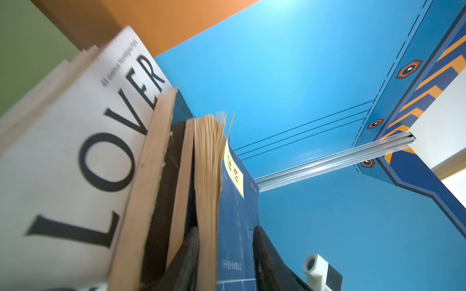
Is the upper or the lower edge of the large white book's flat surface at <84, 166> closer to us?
lower
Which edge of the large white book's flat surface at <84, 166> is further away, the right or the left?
right
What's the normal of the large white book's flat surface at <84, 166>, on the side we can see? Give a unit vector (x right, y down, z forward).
(0.94, -0.28, -0.20)
